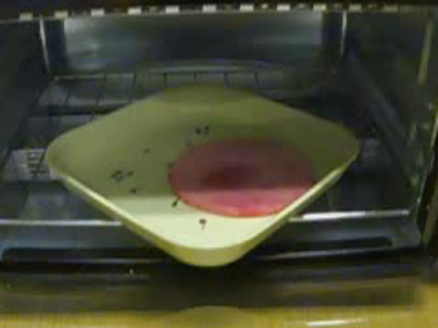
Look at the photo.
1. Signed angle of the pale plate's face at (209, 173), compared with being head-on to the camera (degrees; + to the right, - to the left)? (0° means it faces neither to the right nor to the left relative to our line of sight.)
-3
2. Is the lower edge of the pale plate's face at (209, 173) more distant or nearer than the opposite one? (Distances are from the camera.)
nearer
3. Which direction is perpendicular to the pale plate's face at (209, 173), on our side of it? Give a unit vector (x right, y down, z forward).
x=-0.02, y=-0.80, z=-0.60
